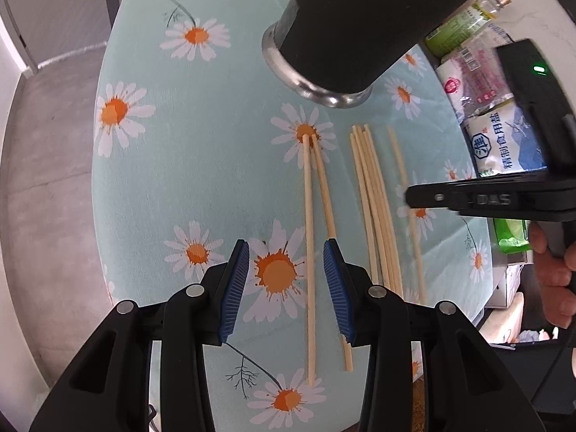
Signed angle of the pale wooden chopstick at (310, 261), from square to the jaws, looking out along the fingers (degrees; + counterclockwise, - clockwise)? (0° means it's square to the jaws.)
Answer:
2
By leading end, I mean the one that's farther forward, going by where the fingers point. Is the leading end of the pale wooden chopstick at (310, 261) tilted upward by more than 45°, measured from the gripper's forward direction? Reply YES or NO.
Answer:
YES
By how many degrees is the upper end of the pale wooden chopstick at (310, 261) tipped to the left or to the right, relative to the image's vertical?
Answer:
1° left
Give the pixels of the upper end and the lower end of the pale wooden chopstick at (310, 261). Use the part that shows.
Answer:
(305, 134) and (311, 386)
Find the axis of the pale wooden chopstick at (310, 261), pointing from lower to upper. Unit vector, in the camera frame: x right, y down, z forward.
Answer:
(-0.02, -0.99, 0.11)
